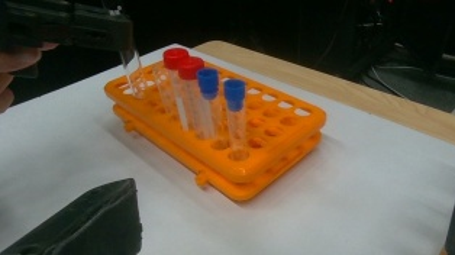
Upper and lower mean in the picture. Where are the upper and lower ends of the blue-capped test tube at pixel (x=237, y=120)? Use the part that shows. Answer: (x=234, y=78) and (x=239, y=160)
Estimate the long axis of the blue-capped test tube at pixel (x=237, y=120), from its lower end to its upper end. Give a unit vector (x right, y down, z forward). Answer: [-0.07, -0.81, -0.58]
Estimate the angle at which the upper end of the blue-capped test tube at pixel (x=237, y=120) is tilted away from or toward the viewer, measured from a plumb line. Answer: toward by 1°
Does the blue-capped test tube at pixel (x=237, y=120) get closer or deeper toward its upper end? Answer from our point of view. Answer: closer
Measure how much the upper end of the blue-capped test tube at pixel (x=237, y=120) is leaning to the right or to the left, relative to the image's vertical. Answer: left by 4°
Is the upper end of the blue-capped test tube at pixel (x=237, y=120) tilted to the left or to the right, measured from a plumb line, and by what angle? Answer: right by 2°
